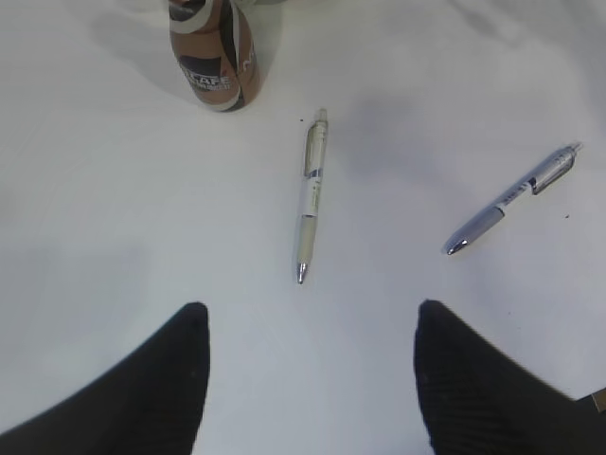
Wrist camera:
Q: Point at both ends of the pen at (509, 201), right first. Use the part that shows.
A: (582, 144) and (445, 251)
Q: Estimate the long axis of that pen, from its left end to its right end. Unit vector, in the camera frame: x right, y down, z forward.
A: [0.80, -0.59, 0.10]
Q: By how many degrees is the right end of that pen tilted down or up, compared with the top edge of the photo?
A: 38° up
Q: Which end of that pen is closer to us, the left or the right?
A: the left end
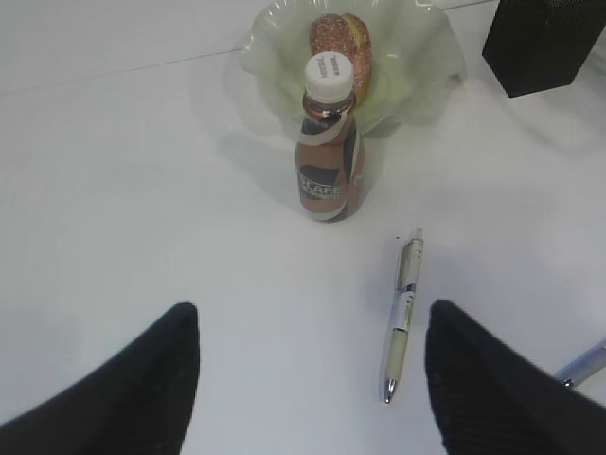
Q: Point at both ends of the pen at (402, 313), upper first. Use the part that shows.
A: (415, 228) and (389, 403)
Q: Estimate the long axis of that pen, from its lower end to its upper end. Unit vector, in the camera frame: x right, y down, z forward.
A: [0.25, -0.85, 0.46]
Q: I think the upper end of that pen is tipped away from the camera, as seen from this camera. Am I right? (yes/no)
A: yes
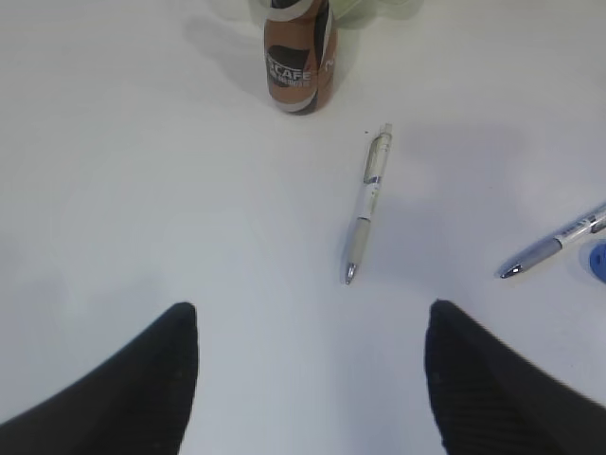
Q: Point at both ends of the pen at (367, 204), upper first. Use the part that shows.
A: (385, 123) and (349, 284)
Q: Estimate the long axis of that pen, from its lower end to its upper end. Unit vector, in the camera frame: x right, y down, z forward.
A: [0.25, -0.91, 0.32]
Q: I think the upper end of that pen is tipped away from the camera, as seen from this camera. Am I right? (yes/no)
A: yes
